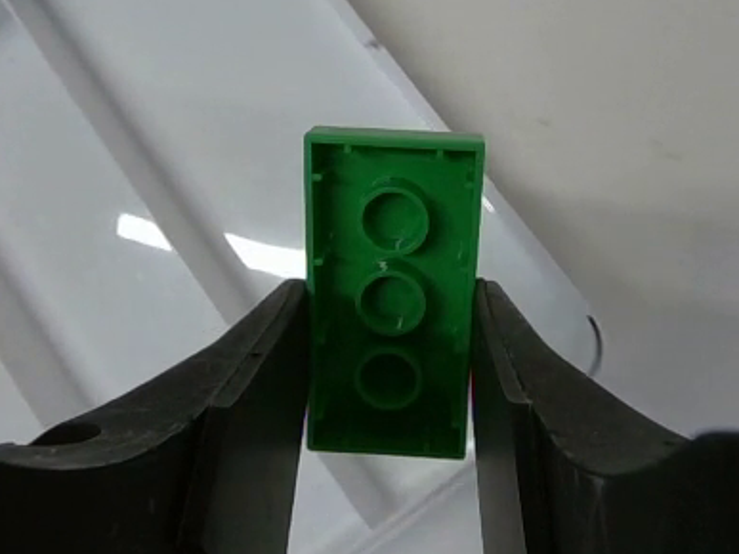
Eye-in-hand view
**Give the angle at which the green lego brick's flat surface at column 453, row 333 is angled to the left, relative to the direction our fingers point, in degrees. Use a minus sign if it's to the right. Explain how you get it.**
Normal (right, down, forward): (-0.04, 0.30, -0.95)
Fingers: (0.05, -0.82, 0.56)
Result: -3

